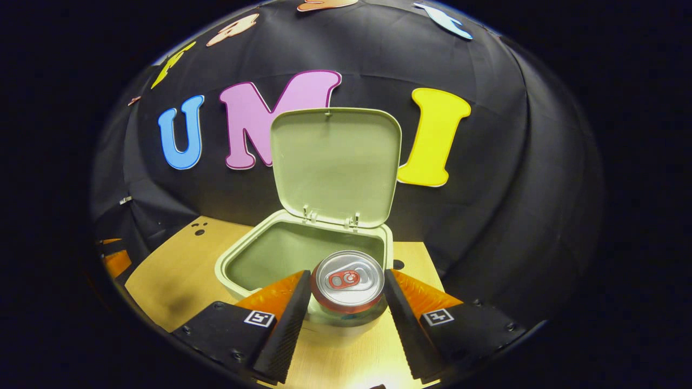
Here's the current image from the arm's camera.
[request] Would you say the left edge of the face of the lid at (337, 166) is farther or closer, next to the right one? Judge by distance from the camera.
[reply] farther
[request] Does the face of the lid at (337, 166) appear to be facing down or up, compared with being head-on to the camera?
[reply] down
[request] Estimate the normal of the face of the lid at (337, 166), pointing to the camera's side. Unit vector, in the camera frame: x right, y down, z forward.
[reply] (-0.24, 0.45, -0.86)
